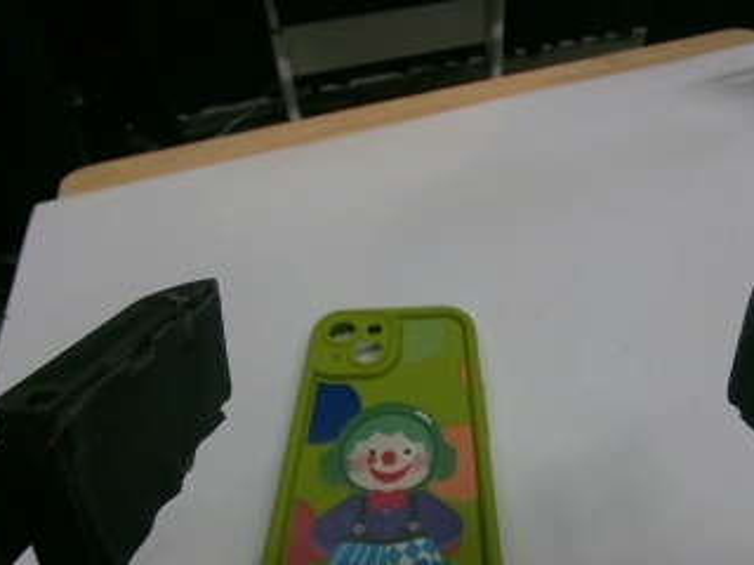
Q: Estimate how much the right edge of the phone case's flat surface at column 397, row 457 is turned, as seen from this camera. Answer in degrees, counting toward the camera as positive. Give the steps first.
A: Normal (right, down, forward): x=-0.11, y=-0.75, z=-0.65
Result: 6
